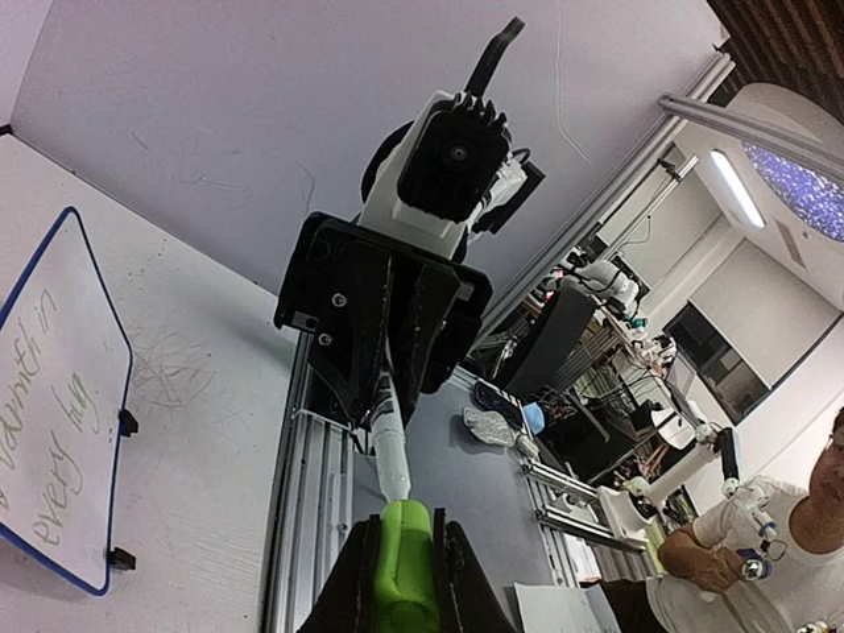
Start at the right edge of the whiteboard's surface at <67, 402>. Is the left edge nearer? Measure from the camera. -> Yes.
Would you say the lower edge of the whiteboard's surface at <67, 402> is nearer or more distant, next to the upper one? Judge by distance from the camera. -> Nearer.
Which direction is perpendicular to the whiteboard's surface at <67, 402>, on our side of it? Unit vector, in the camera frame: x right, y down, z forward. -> (0.94, -0.11, 0.31)
